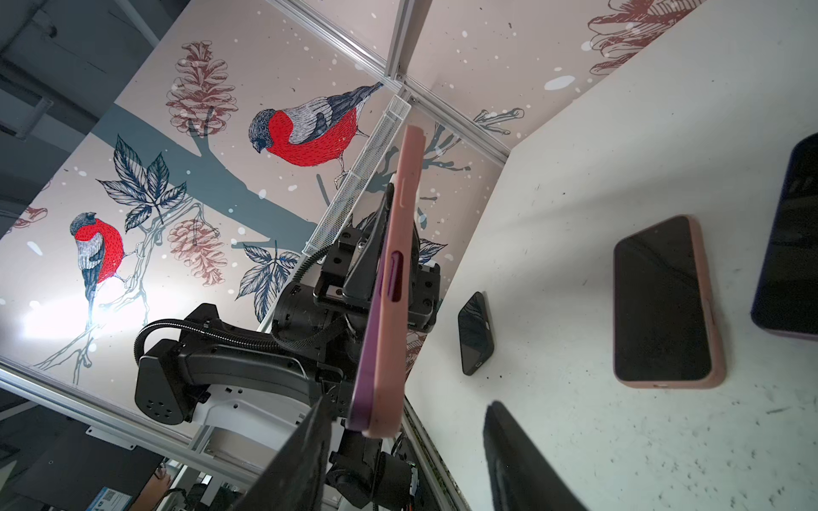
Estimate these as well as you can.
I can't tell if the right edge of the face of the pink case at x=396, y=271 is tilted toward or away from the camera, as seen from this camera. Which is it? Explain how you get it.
Normal (right, down, forward): x=0.29, y=-0.47, z=-0.84
Result: away
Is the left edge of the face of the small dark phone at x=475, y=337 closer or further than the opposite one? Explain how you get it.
Normal (right, down, forward): x=-0.86, y=-0.47, z=-0.20
Result: further
